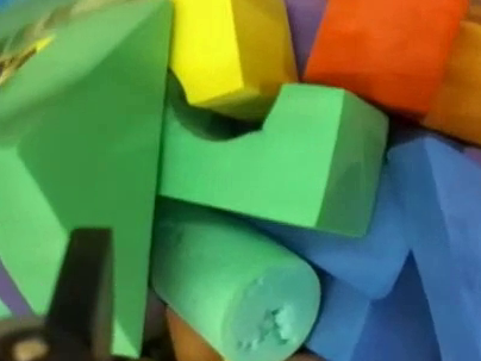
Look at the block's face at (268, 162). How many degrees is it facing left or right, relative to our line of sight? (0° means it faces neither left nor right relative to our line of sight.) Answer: Left by 31 degrees.
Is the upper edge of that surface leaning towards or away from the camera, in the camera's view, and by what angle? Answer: Away by 8 degrees.
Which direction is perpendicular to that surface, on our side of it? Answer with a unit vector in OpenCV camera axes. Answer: (-0.54, -0.11, -0.84)
